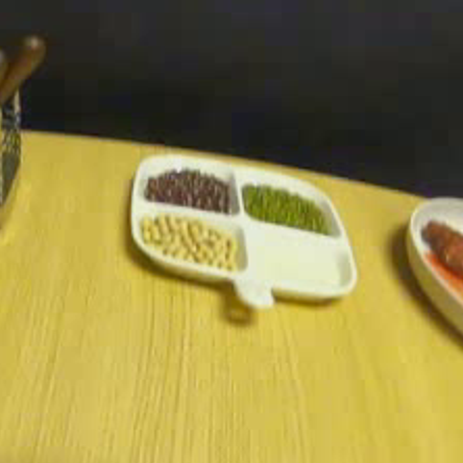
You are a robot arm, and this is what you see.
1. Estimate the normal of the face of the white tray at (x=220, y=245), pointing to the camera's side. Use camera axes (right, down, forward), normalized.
x=0.20, y=-0.80, z=-0.56
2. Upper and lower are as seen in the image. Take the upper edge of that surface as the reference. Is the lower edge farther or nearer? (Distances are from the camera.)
nearer
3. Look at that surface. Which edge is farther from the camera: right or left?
right
